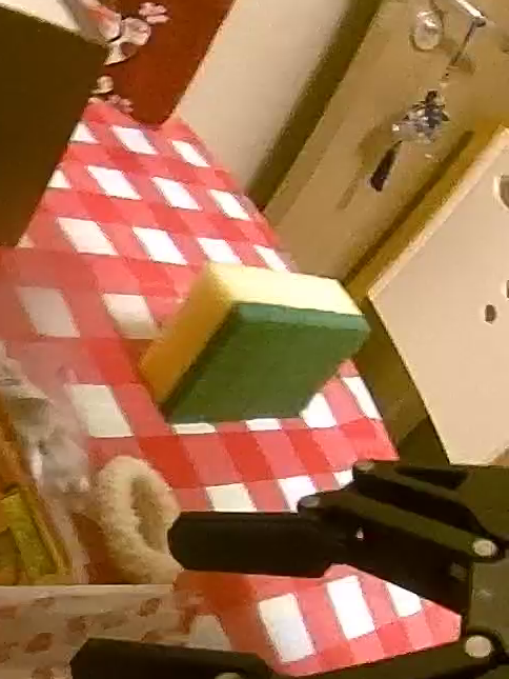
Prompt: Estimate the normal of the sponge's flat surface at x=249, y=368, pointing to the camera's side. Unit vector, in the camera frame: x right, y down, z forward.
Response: (0.54, 0.71, -0.45)

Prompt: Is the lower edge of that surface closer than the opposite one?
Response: No.

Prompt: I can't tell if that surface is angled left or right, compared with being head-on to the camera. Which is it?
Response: Right.

